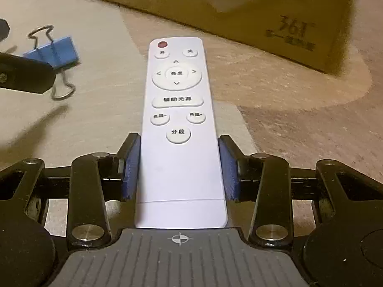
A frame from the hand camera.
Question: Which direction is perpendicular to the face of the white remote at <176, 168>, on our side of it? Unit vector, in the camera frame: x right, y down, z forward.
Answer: x=-0.03, y=-0.61, z=-0.79

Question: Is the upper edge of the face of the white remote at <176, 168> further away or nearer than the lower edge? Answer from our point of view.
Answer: Further away

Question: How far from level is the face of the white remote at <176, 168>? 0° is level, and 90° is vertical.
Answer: 5 degrees

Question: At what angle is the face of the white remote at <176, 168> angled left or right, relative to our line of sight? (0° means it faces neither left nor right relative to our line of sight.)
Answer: 4 degrees left

